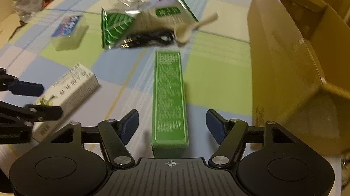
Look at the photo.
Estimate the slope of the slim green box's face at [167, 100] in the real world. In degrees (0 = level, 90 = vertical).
5 deg
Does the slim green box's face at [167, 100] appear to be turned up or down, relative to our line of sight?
up
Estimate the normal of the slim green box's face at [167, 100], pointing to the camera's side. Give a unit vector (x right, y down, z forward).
(0.01, -0.46, -0.89)
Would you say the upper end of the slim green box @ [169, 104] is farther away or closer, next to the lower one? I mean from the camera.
farther away
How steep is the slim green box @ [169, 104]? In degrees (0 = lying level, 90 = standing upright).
4 deg
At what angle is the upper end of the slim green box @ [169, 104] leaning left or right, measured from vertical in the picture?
2 deg left
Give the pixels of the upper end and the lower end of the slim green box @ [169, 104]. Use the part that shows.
[167, 50] and [171, 158]
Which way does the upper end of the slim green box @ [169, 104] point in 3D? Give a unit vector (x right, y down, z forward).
(-0.05, -0.89, 0.46)
